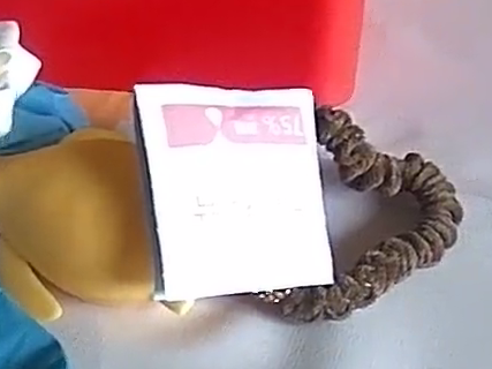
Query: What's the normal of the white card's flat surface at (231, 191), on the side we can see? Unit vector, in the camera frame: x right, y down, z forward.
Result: (0.55, -0.22, -0.80)
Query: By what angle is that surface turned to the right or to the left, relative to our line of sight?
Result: right by 33°
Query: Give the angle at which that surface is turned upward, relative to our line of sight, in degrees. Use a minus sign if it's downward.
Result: 15
